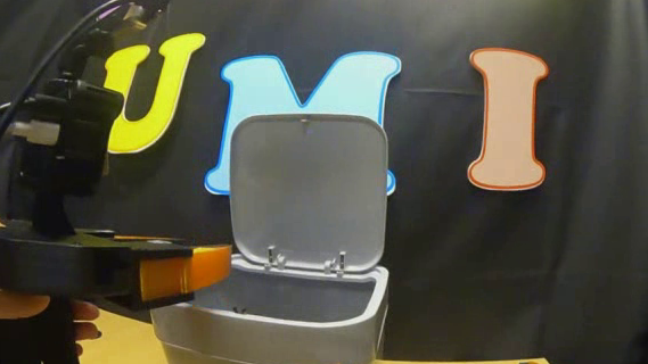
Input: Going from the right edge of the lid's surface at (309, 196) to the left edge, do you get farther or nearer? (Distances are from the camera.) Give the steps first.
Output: Normal (right, down, forward): [-0.28, 0.13, -0.95]
Result: Farther
